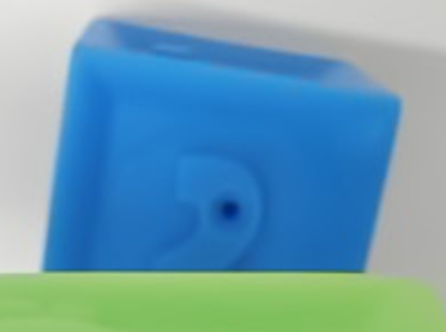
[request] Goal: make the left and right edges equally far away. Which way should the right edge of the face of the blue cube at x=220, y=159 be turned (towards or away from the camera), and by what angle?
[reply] Turn it 1° towards the camera
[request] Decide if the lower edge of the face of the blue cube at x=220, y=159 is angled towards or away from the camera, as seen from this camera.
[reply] Away from the camera
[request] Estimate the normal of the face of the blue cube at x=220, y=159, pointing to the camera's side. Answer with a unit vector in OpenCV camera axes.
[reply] x=0.02, y=0.17, z=-0.99
